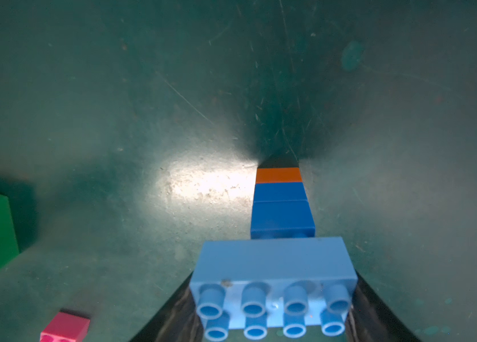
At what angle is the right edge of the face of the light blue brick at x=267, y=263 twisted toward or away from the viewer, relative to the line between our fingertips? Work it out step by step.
Normal (right, down, forward): (-0.06, -0.85, -0.53)
Line between the fingertips: (0.99, 0.01, -0.15)
Result: 0 deg
